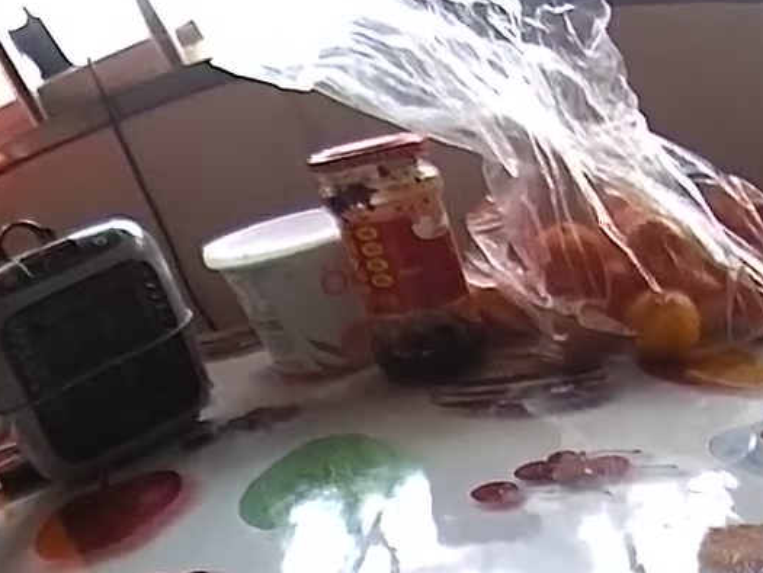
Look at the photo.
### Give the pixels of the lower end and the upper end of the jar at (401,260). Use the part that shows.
(431,382) and (365,139)

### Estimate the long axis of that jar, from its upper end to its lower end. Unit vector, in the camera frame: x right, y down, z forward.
(0.21, 0.95, 0.25)

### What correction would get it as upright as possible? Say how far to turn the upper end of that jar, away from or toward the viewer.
0 degrees

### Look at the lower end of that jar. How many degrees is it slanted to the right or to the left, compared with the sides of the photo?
15 degrees to the right

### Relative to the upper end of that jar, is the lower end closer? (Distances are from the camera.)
no

